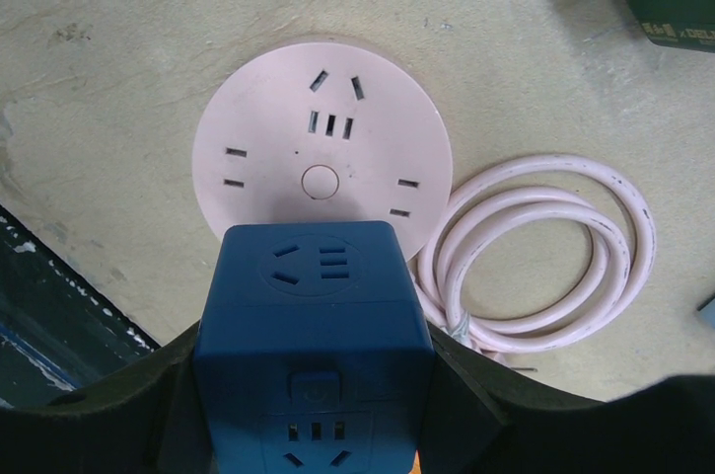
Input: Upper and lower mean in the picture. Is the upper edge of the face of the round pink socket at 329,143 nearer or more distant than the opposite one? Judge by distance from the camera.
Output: Nearer.
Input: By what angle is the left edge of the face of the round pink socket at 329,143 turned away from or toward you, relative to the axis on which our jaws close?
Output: 2° away.
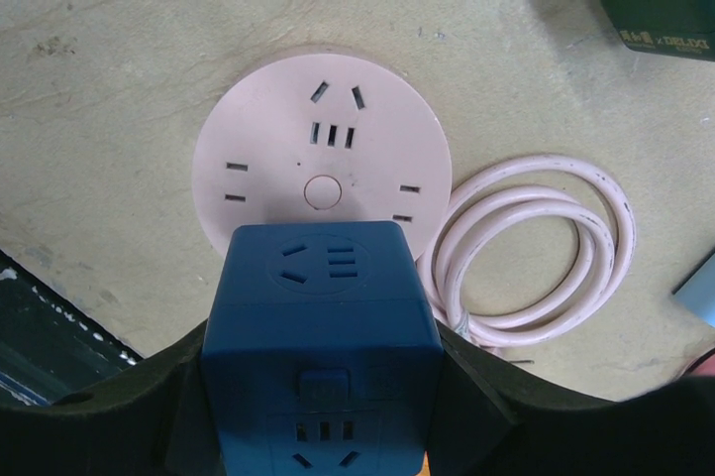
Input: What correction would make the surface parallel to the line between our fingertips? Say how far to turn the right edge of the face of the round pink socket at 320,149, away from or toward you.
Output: Turn it 4° toward me.
